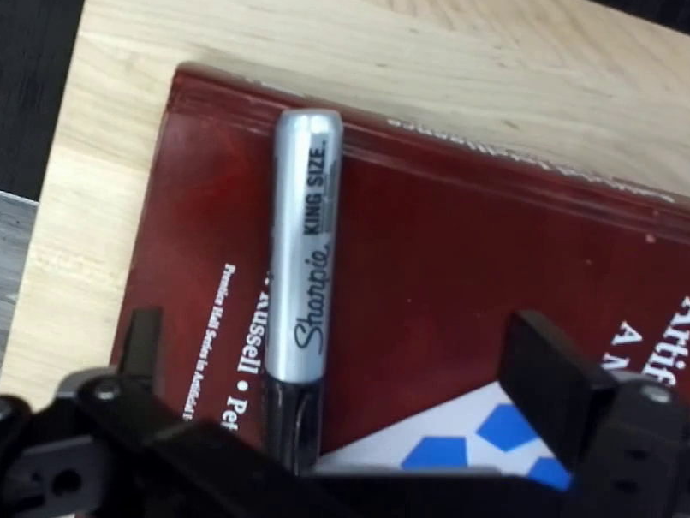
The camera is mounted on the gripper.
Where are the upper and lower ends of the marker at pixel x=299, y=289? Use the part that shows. x=310, y=108 and x=288, y=472
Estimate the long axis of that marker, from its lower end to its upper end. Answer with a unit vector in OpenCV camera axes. x=0.07, y=-0.96, z=-0.26
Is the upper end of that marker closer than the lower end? yep
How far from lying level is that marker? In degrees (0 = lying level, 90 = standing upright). 2°
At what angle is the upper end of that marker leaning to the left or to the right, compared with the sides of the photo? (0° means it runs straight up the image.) 3° right
